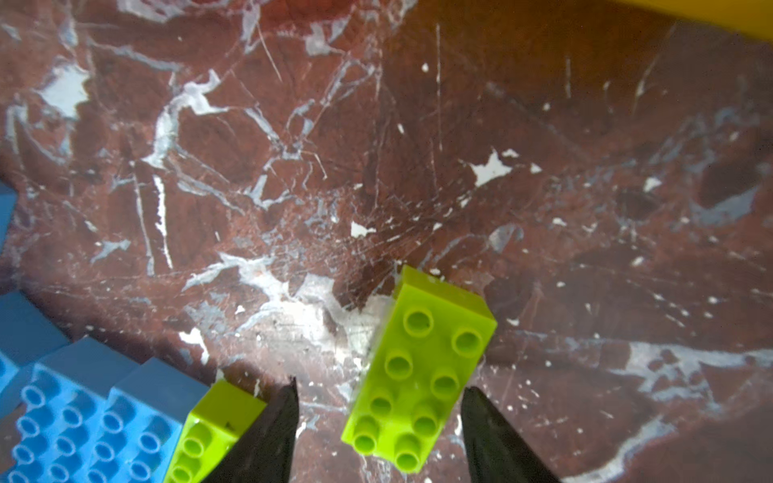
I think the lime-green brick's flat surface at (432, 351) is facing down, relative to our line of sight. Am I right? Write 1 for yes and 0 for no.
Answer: 1
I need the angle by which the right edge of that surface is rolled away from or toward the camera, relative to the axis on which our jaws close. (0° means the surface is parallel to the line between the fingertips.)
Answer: Toward by 6°.
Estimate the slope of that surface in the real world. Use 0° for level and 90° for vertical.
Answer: 3°.
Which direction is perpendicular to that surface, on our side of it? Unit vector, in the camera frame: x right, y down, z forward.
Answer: (-0.06, 0.19, -0.98)
